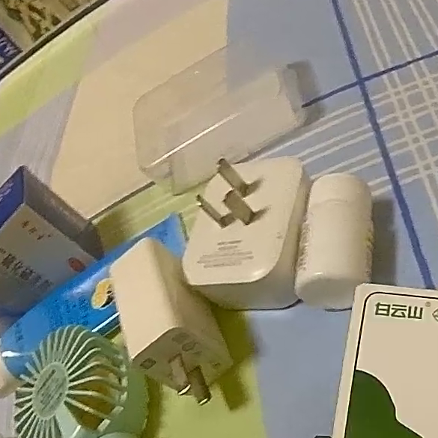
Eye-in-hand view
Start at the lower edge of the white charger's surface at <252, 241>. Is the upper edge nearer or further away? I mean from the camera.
further away
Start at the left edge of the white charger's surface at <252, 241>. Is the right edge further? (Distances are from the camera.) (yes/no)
no
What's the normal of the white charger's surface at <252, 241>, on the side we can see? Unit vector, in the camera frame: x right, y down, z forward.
x=-0.54, y=-0.50, z=-0.68
